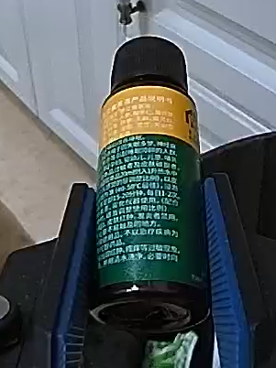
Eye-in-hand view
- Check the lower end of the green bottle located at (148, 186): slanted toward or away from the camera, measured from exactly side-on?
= Toward the camera
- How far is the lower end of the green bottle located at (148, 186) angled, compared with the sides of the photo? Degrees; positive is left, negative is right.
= -2
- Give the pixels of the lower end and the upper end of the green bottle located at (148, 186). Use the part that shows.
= (153, 336) and (144, 36)
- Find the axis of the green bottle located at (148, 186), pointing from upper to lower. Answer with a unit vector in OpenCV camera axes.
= (0.02, 0.87, -0.50)
